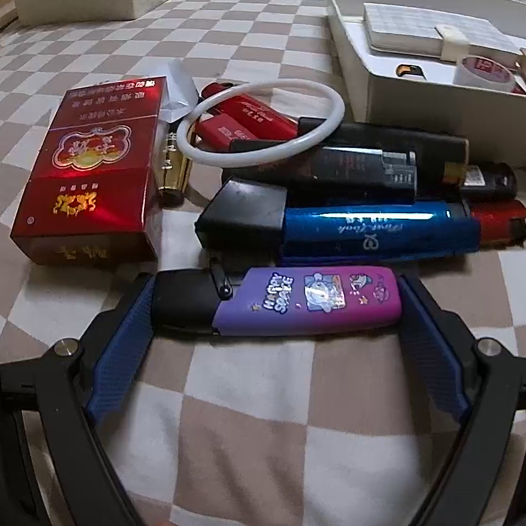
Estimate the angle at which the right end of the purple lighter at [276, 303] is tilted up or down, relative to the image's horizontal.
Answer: up by 1 deg
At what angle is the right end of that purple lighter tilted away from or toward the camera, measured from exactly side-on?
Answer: away by 2 deg
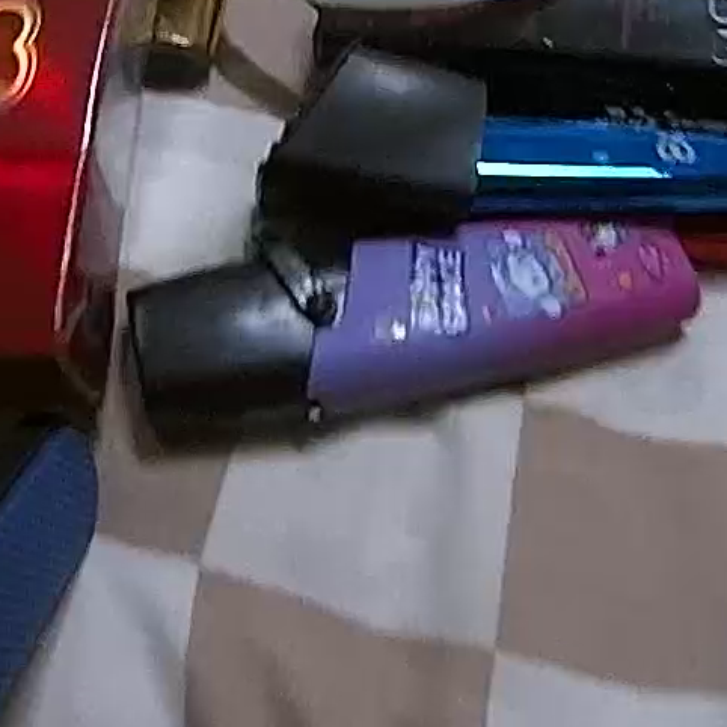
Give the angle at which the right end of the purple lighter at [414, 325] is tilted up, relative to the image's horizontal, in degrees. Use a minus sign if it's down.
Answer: 11
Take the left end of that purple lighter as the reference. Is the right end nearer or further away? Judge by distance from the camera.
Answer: further away
